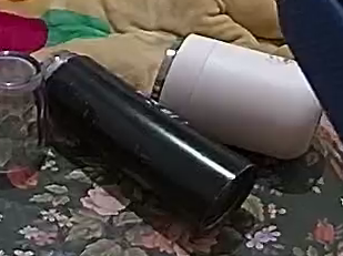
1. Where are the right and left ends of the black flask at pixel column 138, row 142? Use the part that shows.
column 237, row 212 and column 40, row 66
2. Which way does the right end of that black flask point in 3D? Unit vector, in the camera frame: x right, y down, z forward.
[0.72, 0.53, -0.44]
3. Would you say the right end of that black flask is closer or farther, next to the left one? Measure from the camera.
Closer.
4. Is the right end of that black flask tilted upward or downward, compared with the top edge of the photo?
Downward.
